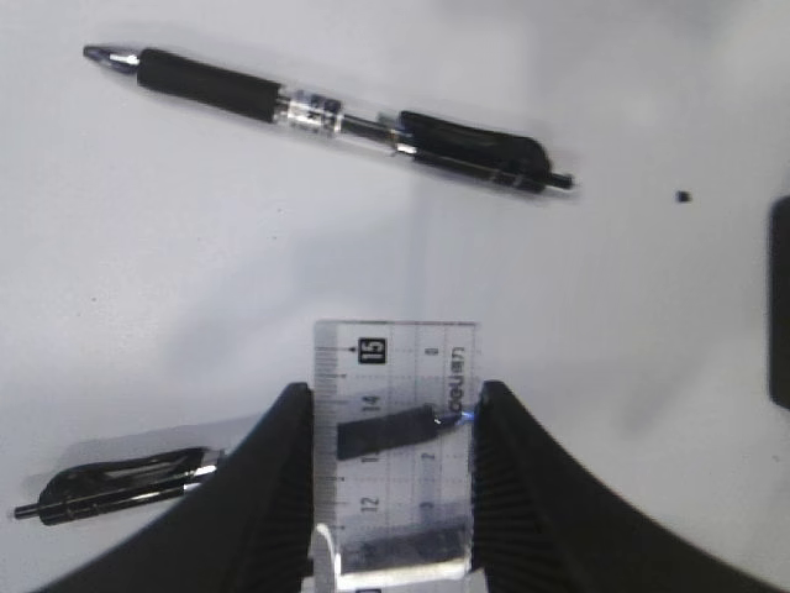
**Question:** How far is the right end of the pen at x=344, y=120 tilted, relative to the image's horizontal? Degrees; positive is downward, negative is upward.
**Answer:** 14

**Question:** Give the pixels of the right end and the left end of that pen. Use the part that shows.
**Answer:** x=575, y=178 and x=82, y=52

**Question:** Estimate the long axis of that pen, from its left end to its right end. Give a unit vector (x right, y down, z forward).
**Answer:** x=0.97, y=0.21, z=0.14

